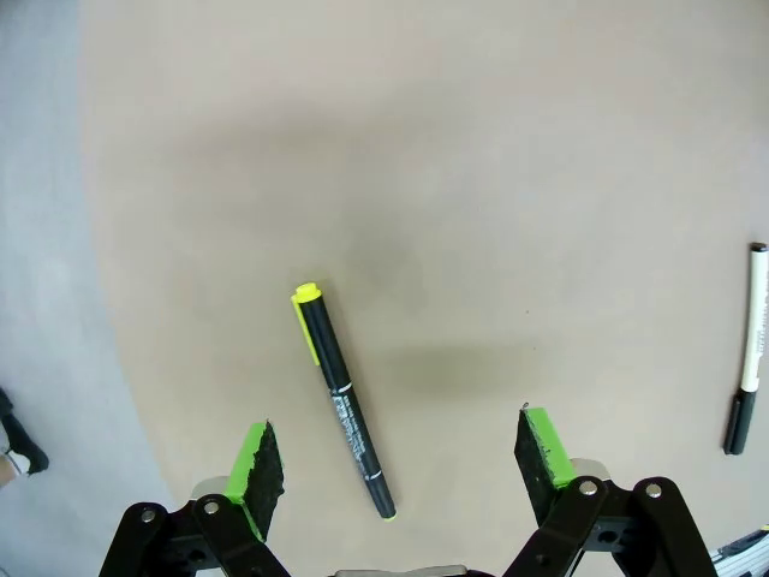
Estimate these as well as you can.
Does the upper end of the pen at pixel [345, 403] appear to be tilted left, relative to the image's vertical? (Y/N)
Y

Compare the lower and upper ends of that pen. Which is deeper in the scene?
lower

